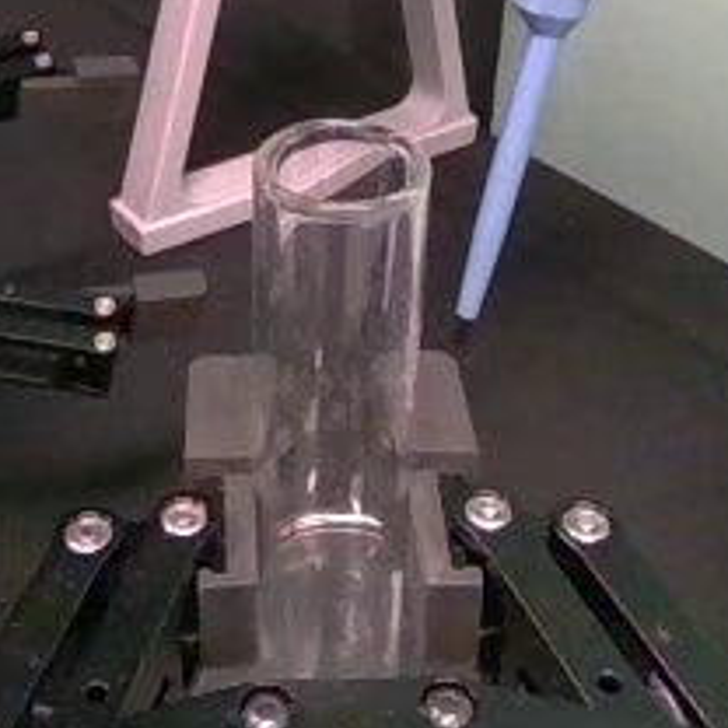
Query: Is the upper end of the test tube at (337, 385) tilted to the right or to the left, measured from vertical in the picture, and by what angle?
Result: Left by 1°
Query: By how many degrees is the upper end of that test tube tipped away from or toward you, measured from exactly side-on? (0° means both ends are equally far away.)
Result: Toward by 33°
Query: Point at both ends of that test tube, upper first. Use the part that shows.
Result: (334, 120) and (340, 678)
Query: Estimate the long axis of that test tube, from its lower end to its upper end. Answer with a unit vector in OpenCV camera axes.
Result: x=0.01, y=-0.86, z=-0.52
